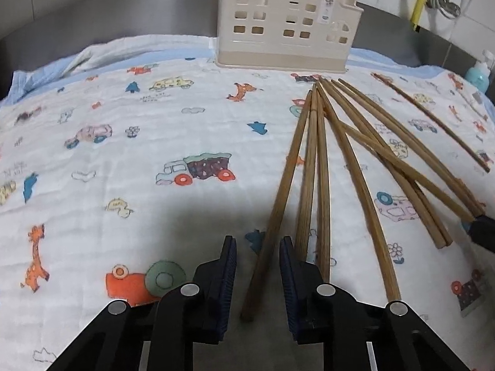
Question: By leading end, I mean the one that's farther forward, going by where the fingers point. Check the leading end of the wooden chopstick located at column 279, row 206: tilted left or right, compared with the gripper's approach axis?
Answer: right

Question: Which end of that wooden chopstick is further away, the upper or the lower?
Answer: upper

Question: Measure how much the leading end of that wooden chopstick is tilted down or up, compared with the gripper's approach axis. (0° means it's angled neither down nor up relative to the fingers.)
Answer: 33 degrees up

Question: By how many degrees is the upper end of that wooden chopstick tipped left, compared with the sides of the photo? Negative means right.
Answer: -16

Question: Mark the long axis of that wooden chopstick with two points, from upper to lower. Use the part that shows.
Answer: column 309, row 89 and column 244, row 321

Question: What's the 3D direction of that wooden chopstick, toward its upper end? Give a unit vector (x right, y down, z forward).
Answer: (0.30, -0.72, 0.63)

